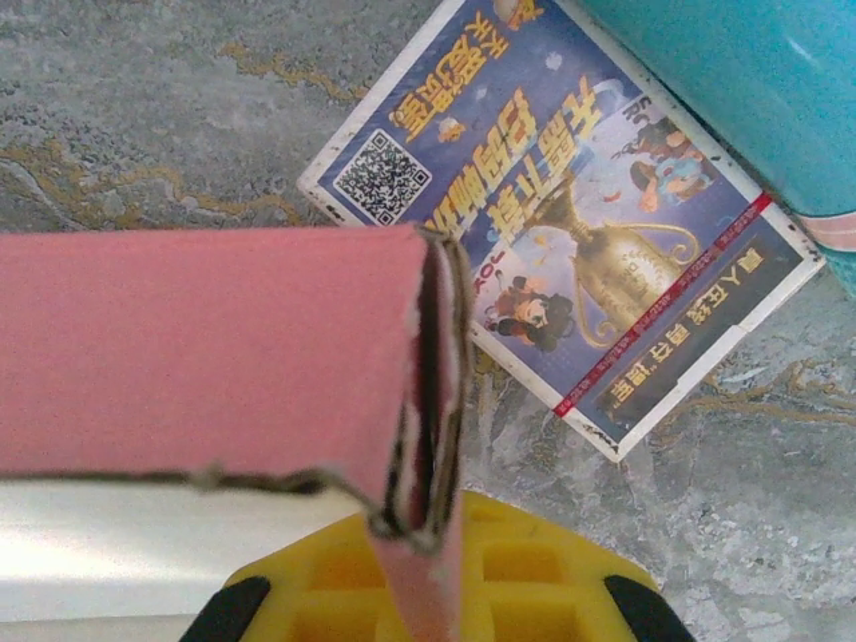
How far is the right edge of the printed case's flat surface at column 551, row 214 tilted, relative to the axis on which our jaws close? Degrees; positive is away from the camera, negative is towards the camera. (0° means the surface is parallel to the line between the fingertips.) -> 1
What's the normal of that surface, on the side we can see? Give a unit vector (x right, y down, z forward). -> (0.01, 0.21, -0.98)
